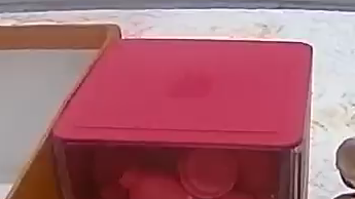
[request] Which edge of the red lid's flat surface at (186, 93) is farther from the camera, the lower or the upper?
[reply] upper
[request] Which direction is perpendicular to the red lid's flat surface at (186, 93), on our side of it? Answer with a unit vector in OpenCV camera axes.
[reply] (-0.05, -0.88, -0.47)
